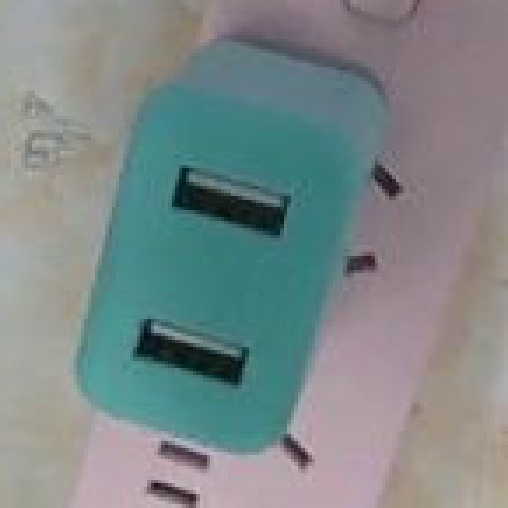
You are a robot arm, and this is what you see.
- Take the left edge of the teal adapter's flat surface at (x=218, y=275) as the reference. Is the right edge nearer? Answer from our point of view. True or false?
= true
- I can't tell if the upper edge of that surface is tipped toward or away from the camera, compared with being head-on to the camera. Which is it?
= toward
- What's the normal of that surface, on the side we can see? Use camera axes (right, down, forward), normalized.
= (-0.14, 0.26, -0.96)
